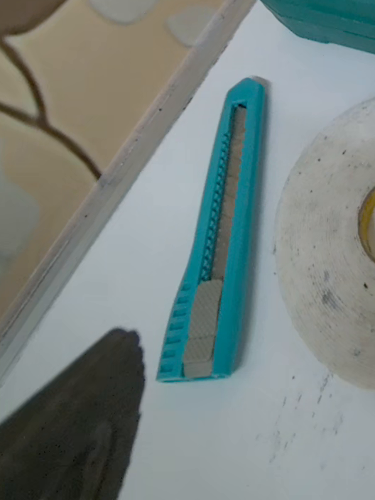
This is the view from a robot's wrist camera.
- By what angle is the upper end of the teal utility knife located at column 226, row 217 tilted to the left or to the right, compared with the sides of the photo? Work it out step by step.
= Ends: upper column 250, row 77; lower column 197, row 383
Result: to the right by 10 degrees
